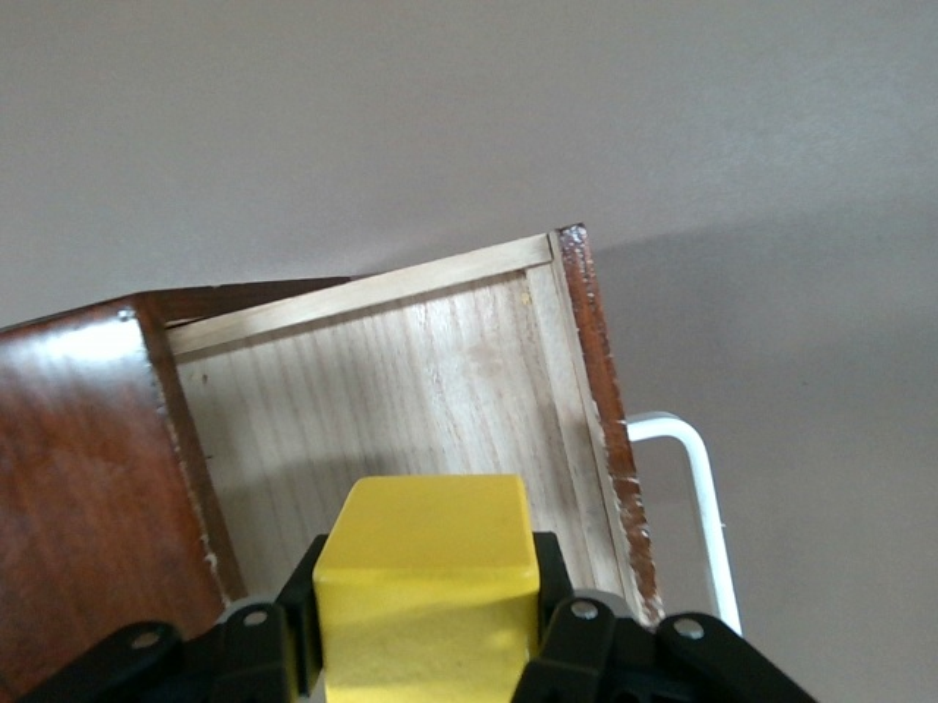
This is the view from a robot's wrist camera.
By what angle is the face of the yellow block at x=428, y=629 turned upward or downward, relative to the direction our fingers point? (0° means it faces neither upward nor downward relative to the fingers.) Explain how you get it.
Normal (right, down, forward): (-0.03, 0.21, -0.98)
Fingers: (0.00, -0.11, 0.99)
Result: 6 deg downward
